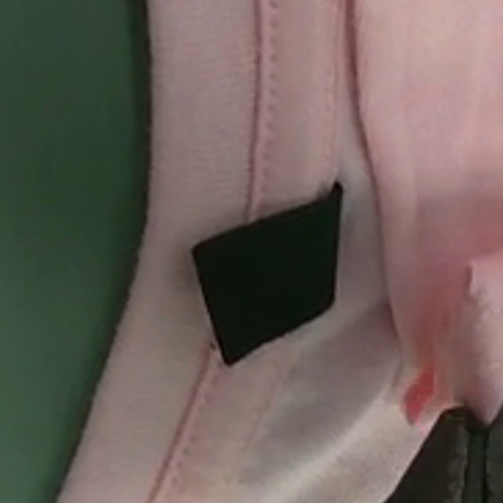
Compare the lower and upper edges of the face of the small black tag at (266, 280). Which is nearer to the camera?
The upper edge.
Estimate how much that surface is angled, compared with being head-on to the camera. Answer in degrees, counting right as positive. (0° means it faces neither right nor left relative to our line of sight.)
34
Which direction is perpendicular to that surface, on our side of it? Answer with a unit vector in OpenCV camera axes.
[0.51, 0.35, -0.78]
